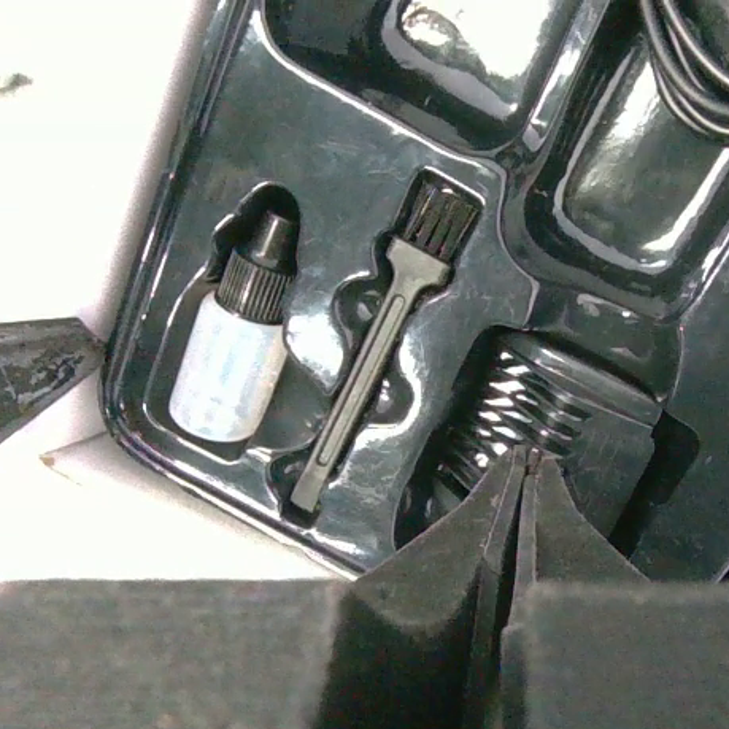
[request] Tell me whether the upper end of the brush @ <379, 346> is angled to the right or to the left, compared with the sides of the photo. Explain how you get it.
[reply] Ends: upper <454, 189>; lower <302, 508>
Result: To the right.
